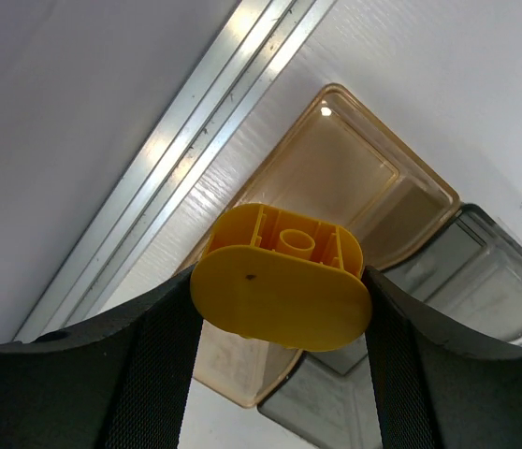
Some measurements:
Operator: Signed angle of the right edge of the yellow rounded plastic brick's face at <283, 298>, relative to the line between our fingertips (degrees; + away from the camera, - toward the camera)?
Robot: -3
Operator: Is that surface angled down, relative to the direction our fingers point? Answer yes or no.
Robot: No.
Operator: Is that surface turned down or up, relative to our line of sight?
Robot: Down.
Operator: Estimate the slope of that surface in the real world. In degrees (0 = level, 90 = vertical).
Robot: 4 deg.
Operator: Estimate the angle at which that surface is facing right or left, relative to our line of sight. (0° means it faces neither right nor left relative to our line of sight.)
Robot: 7 deg left.
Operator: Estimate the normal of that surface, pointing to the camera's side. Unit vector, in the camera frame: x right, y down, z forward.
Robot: [-0.15, 0.37, -0.92]
